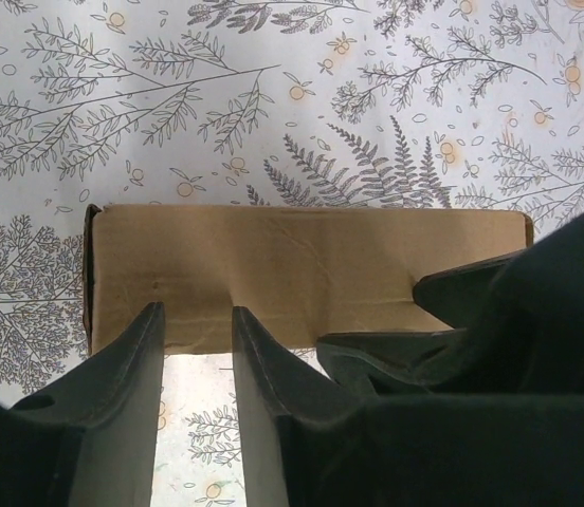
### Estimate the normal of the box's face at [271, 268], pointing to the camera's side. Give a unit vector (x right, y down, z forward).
[0.41, -0.09, -0.91]

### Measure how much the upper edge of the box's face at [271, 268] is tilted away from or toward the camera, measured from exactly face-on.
3° away

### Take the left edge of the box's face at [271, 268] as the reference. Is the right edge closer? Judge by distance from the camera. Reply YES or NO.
NO

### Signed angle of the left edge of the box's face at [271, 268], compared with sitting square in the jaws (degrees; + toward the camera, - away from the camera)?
14

